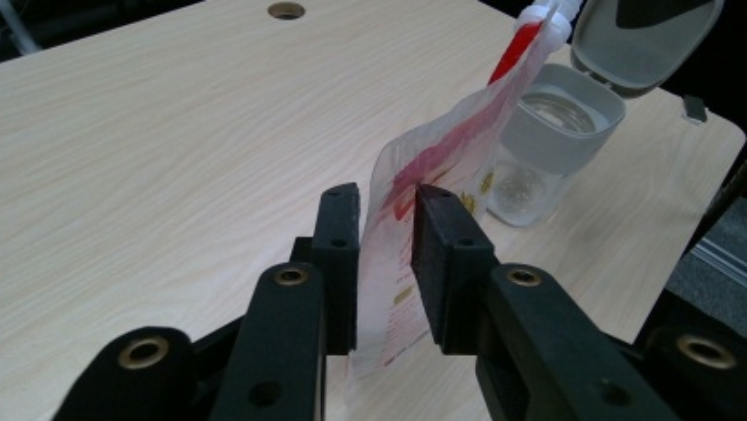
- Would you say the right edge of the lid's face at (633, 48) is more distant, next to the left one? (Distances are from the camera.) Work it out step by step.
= Normal (right, down, forward): (-0.73, 0.36, -0.58)
Result: No
